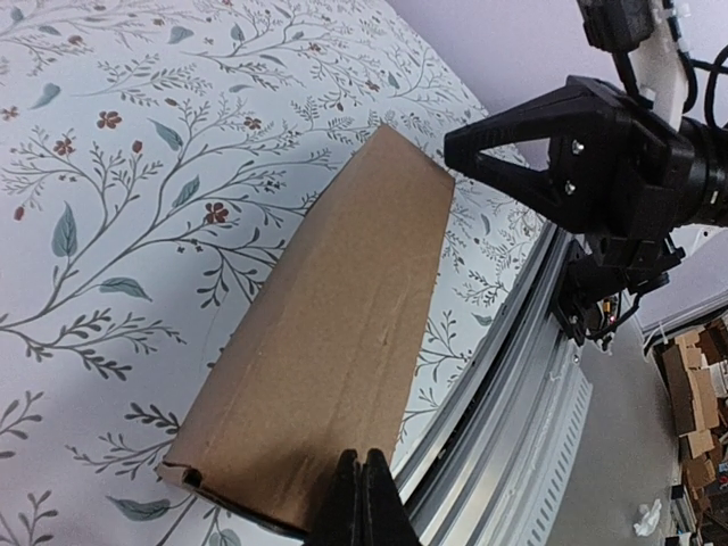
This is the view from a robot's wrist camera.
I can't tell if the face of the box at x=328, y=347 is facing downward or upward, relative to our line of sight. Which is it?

upward

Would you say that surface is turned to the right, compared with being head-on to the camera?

yes

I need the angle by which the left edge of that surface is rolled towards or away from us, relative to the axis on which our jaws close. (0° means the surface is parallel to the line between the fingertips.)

towards us by 29 deg

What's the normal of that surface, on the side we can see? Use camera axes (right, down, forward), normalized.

[0.50, -0.46, -0.74]

